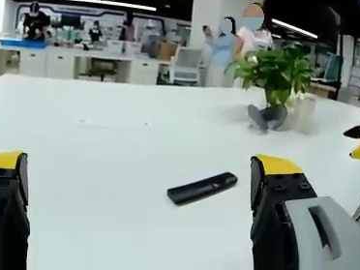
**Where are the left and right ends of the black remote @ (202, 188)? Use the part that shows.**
(168, 198) and (236, 177)

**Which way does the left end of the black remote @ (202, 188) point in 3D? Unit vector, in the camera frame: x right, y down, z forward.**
(-0.86, 0.10, -0.50)

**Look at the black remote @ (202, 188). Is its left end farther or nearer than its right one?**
nearer

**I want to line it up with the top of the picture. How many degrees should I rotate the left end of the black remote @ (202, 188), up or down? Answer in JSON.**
{"turn": "up", "degrees": 17}

